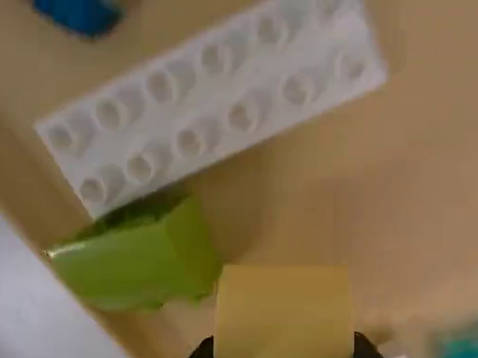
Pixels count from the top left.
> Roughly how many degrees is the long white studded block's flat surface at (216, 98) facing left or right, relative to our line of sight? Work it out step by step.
Normal (right, down, forward): [-0.14, 0.22, -0.97]
Result: 11 degrees left.
